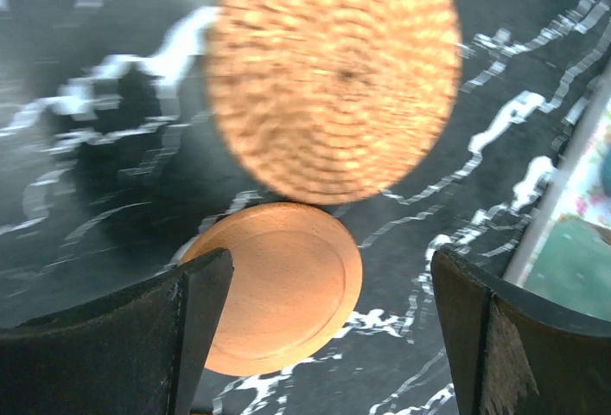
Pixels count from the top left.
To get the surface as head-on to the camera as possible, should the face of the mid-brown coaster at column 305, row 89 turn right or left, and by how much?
Turn it left by 19 degrees.

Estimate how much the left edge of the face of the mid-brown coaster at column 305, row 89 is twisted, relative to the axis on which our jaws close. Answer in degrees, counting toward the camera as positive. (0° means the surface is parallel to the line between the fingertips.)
23

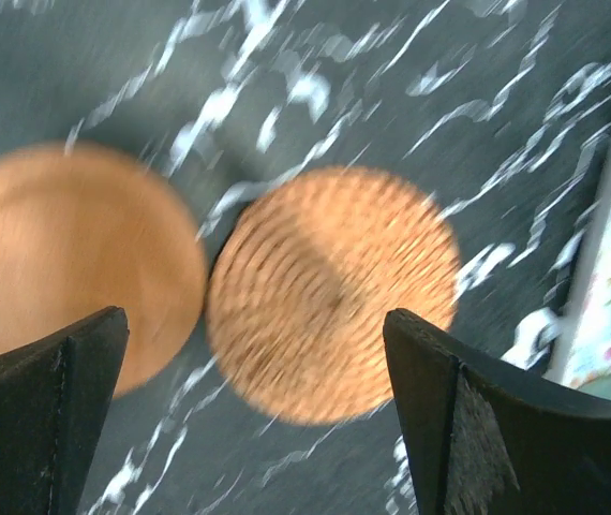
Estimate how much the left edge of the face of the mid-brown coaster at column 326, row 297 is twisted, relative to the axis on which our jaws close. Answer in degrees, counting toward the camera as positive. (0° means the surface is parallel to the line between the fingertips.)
14

